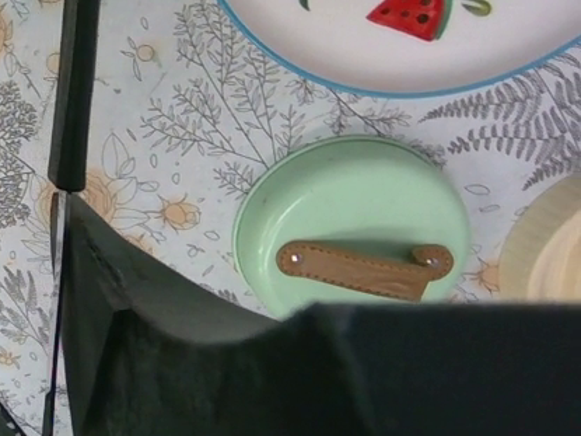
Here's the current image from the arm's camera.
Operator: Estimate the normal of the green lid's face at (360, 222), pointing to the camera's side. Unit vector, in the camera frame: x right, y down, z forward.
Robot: (0.32, 0.44, -0.84)
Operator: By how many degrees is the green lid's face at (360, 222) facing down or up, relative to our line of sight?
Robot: Down by 28°
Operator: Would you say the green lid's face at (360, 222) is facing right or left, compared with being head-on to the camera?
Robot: Right
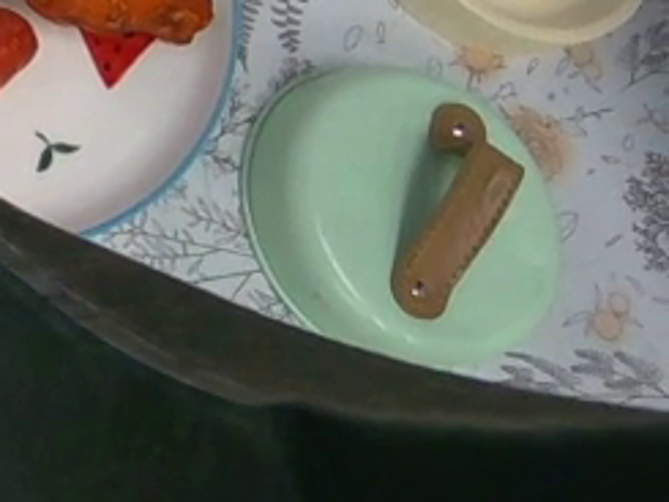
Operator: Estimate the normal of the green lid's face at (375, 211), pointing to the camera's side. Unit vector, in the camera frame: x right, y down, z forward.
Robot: (0.64, -0.11, -0.76)
